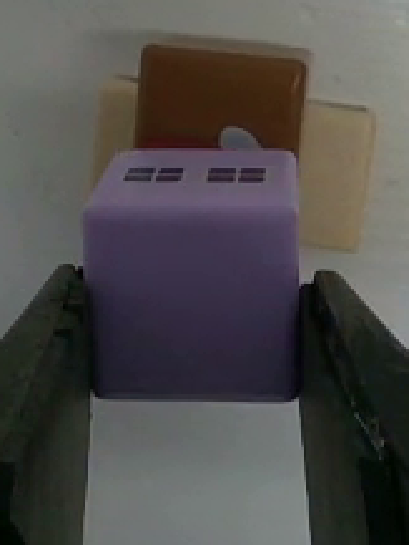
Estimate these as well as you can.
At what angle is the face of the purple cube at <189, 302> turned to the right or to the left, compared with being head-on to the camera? 6 degrees to the left
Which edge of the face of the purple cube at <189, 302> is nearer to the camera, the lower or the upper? the upper edge
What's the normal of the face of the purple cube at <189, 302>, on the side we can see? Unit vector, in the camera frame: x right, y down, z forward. (-0.08, 0.32, -0.94)
